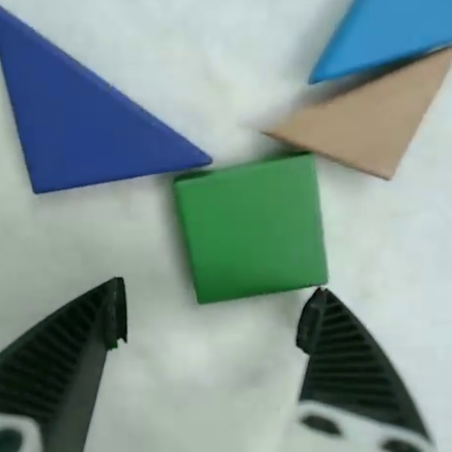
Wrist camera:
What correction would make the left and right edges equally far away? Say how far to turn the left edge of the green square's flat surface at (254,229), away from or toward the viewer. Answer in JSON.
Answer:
{"turn": "away", "degrees": 7}
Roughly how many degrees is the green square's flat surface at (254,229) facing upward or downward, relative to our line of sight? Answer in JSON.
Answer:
{"direction": "down", "degrees": 18}
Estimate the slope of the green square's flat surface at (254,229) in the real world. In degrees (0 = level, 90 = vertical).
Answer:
1 deg
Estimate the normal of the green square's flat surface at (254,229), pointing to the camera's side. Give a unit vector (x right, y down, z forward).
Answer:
(0.05, 0.30, -0.95)
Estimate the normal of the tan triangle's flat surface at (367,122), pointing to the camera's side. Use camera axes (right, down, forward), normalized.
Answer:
(0.04, 0.31, -0.95)
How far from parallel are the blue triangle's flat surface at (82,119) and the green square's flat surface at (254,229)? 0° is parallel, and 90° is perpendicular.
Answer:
1 deg
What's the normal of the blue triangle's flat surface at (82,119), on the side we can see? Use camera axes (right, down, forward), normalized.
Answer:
(0.04, 0.30, -0.95)
